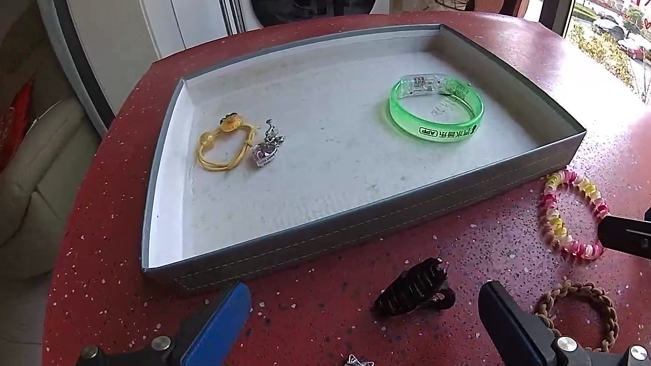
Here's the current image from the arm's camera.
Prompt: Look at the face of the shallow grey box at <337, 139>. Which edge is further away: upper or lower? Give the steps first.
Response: Normal (right, down, forward): [-0.13, -0.64, -0.75]
Result: upper

